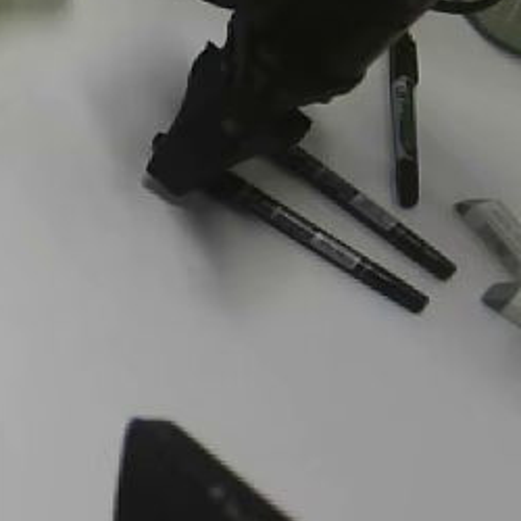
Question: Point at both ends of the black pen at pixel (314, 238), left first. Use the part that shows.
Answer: (212, 176) and (424, 306)

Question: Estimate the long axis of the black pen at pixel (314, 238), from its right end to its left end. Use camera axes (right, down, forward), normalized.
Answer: [-0.82, -0.56, 0.06]

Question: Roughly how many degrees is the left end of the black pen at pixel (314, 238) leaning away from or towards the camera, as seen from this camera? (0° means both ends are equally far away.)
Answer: Away by 2 deg.

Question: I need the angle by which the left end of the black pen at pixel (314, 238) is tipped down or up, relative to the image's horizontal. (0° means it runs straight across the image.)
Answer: Up by 32 deg.

